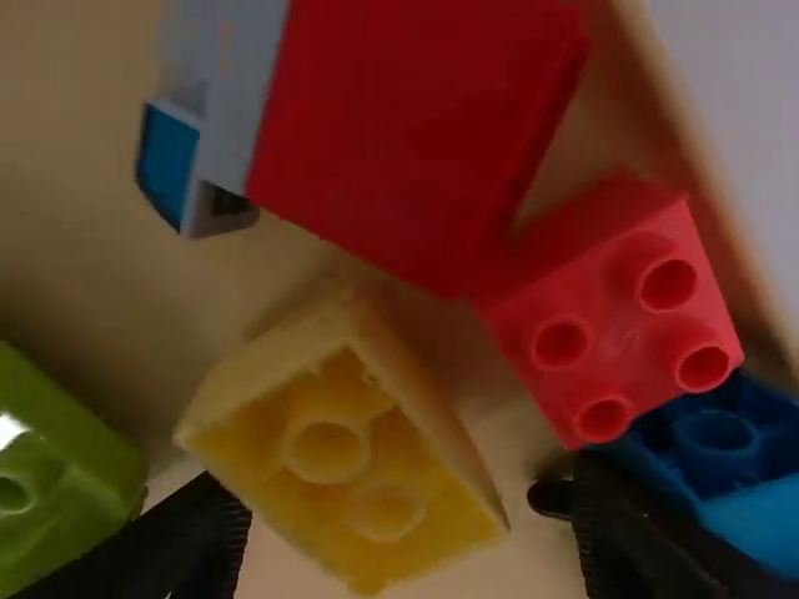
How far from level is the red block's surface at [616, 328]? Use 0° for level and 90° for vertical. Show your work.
Normal (right, down, forward): (-0.02, 0.32, -0.95)
Up: (0.02, 0.42, -0.91)
Result: 7°
